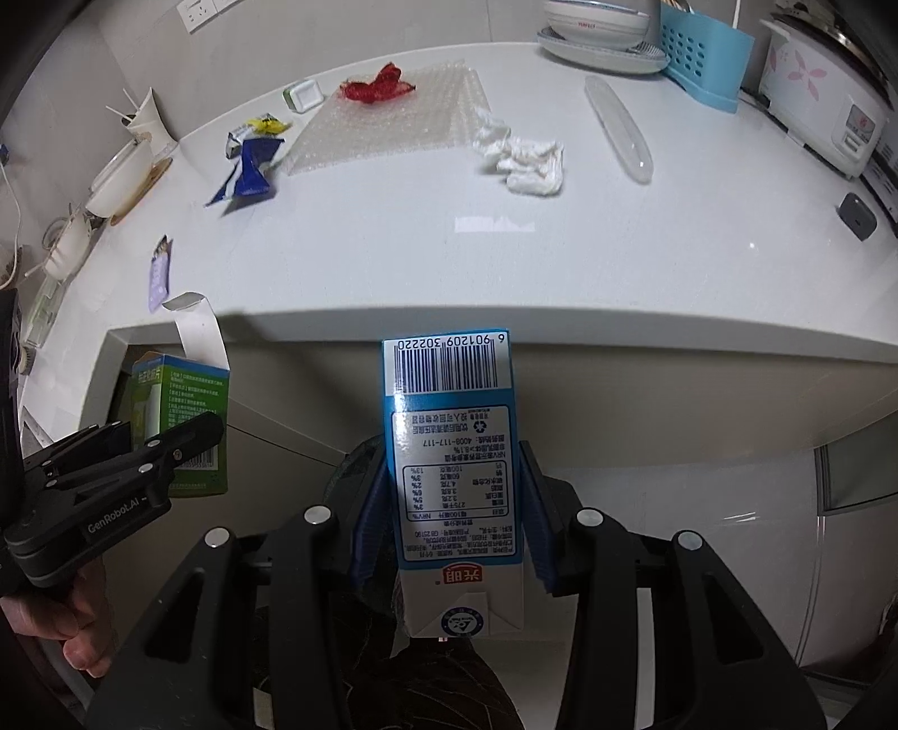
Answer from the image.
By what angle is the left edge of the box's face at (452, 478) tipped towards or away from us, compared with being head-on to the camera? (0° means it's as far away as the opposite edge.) 1 deg away
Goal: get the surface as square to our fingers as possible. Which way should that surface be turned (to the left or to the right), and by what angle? 0 deg
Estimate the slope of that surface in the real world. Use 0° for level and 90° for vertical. 17 deg
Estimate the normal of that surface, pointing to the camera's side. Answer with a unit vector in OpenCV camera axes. x=-0.03, y=-0.15, z=-0.99
